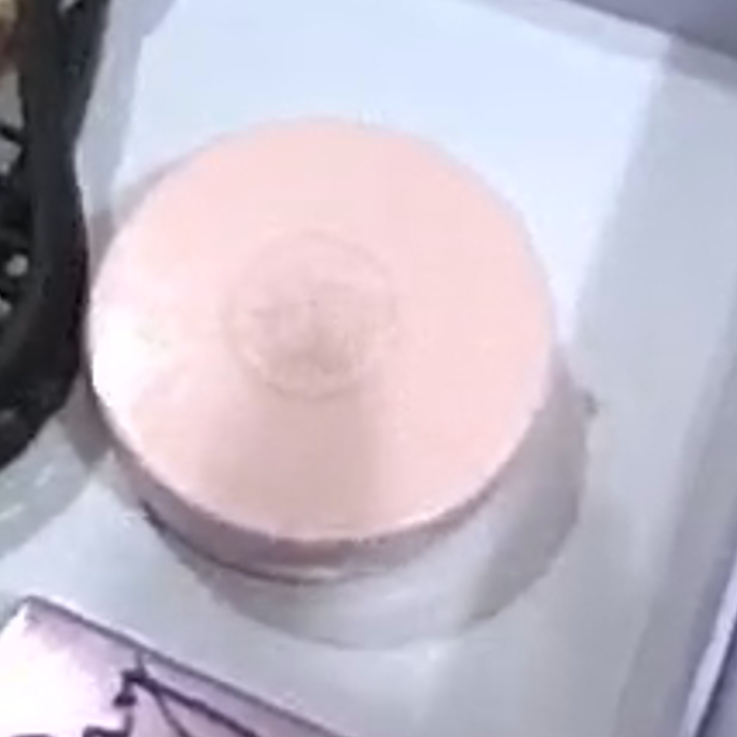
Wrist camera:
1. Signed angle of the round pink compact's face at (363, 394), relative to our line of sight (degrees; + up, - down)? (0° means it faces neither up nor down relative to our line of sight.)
18
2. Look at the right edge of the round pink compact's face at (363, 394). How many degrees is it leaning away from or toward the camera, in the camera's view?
3° away
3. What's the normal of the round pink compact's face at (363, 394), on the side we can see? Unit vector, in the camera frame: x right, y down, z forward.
[0.04, -0.32, -0.95]
